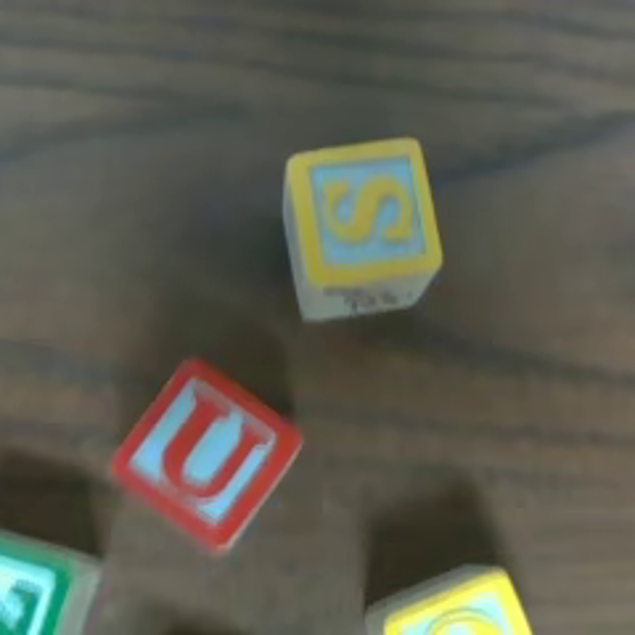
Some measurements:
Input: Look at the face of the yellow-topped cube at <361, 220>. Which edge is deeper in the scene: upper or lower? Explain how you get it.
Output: Normal (right, down, forward): (0.05, -0.21, -0.98)
Result: the upper edge
